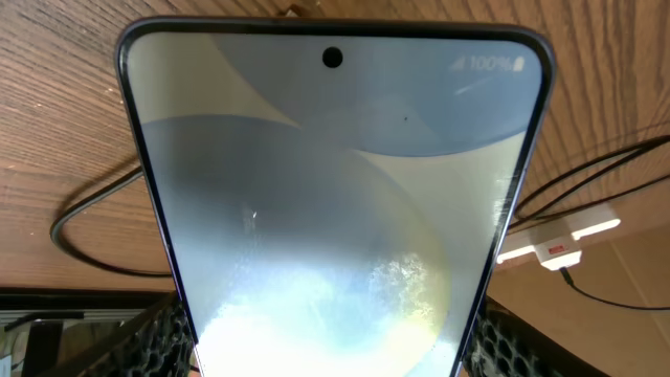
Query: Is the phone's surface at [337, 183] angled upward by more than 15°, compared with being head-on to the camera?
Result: no
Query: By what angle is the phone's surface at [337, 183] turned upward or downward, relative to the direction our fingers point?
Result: 3° downward
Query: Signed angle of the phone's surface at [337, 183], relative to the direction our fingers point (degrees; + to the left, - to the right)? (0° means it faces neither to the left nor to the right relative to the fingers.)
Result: 1
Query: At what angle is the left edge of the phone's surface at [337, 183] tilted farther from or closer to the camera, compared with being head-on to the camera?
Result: 1° farther from the camera
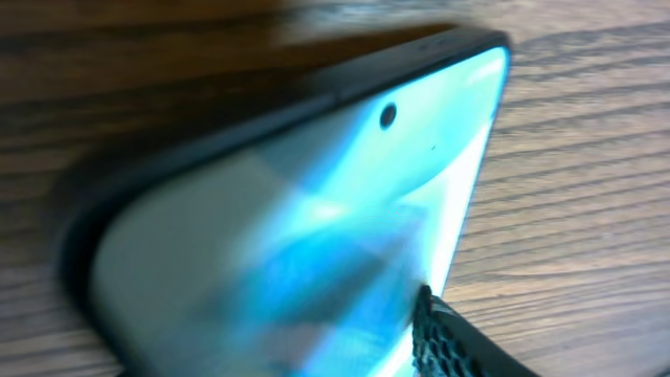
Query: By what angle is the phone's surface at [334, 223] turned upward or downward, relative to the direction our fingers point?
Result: 5° downward
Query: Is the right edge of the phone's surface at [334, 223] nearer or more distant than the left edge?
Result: more distant
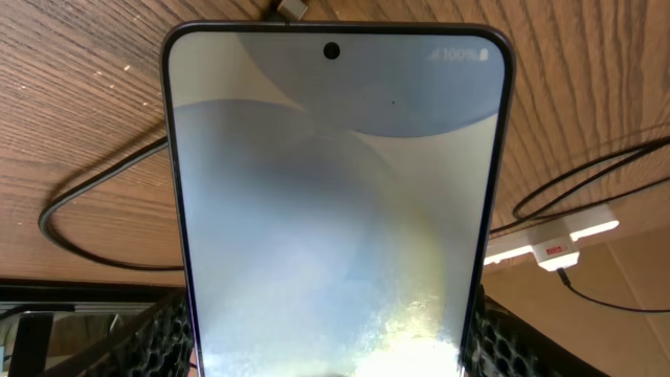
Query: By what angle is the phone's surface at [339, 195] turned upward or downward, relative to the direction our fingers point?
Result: 6° upward
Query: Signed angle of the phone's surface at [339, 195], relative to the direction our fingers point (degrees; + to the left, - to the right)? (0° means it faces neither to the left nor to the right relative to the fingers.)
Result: 1
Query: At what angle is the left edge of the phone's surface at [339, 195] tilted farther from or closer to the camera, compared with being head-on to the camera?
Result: 1° farther from the camera
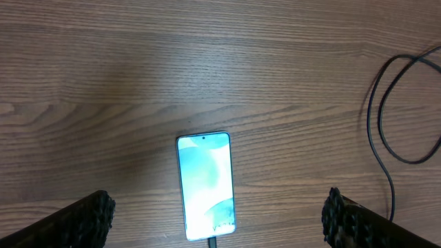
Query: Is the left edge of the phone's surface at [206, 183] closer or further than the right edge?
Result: closer
